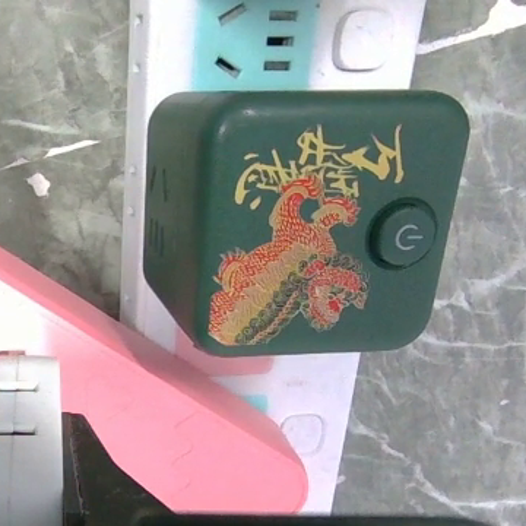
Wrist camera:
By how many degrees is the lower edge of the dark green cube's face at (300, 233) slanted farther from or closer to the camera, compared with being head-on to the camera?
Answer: Farther from the camera by 11°.
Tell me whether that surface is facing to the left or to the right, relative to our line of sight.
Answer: To the right.
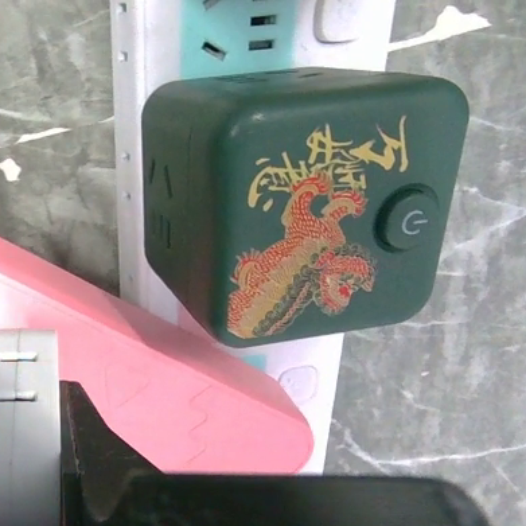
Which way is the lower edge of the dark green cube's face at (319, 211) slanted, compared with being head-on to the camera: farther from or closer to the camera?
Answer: Farther from the camera.
